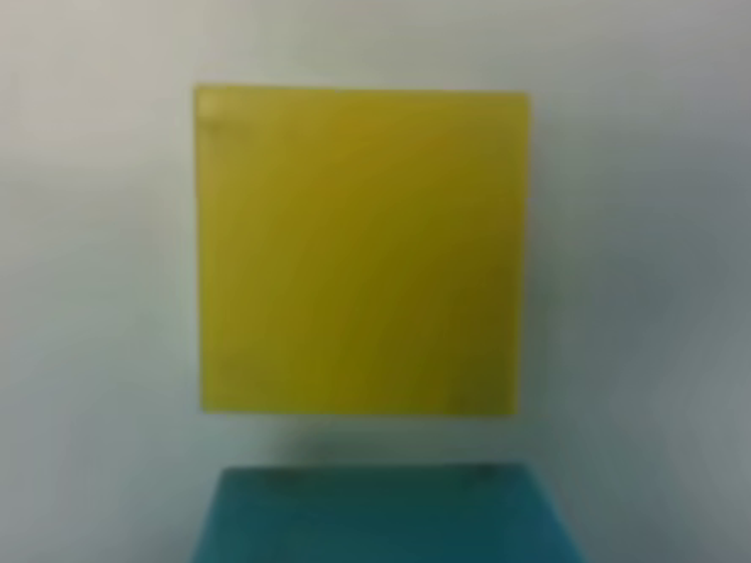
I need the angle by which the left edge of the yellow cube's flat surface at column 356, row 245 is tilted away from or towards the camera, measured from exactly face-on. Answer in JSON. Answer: {"direction": "towards", "degrees": 6}
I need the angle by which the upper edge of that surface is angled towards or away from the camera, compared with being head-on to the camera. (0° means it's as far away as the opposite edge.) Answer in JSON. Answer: {"direction": "towards", "degrees": 5}
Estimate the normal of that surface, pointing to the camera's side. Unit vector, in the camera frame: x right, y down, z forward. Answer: (0.13, 0.12, -0.98)
